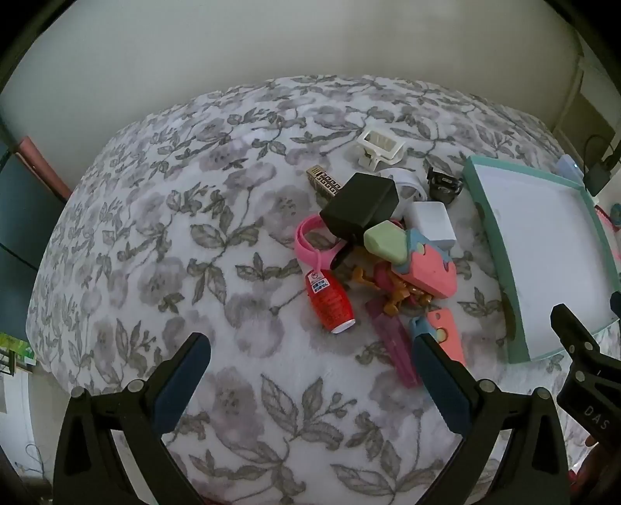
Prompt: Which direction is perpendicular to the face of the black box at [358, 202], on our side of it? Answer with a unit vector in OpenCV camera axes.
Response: (-0.40, -0.53, -0.75)

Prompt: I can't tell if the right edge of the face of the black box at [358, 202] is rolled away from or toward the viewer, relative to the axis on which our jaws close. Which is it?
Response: Toward.

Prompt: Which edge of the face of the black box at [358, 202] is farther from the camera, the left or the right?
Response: Left.

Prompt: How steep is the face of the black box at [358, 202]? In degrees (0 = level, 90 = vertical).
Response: 18 deg.

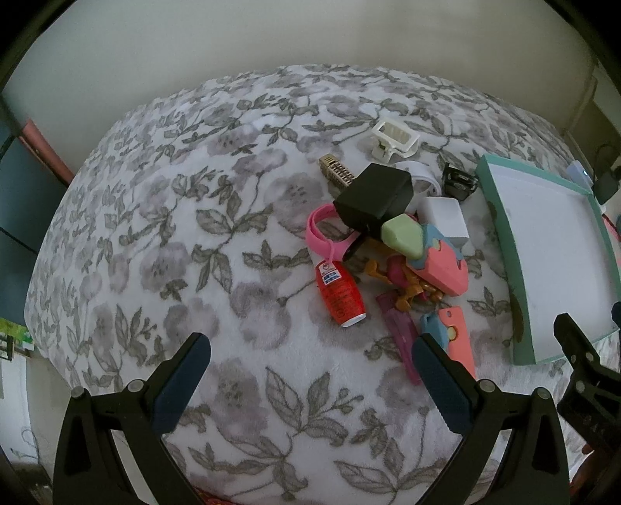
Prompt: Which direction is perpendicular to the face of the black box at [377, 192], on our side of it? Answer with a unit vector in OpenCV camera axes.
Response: (-0.29, -0.55, -0.78)

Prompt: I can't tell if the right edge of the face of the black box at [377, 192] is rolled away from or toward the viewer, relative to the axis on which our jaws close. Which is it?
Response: Toward.

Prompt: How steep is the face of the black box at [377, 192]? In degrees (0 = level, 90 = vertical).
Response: 11 deg.

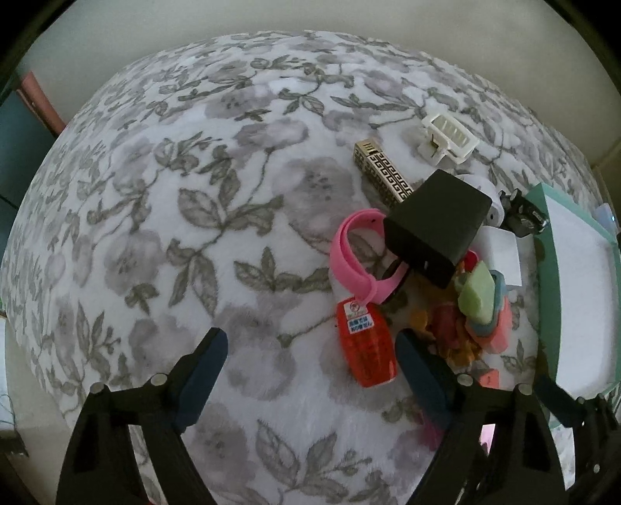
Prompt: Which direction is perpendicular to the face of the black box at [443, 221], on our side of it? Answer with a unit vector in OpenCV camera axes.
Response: (-0.13, -0.50, -0.86)

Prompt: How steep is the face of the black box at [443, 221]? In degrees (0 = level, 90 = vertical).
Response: 9 deg.

